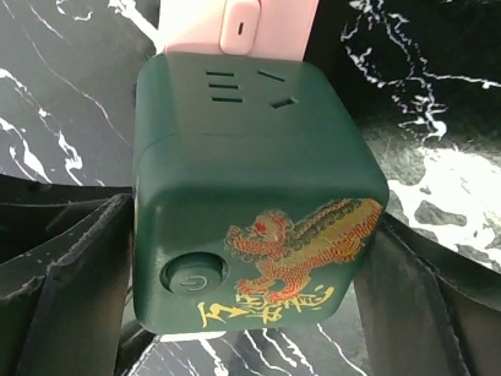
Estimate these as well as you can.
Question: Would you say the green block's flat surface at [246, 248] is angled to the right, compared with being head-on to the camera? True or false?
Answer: true

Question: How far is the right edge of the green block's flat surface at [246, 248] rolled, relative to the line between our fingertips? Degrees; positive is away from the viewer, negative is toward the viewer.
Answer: 9

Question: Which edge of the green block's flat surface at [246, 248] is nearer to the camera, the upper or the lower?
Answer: the upper edge

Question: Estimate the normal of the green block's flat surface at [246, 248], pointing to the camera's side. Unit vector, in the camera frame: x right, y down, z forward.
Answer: (0.17, 0.65, -0.74)

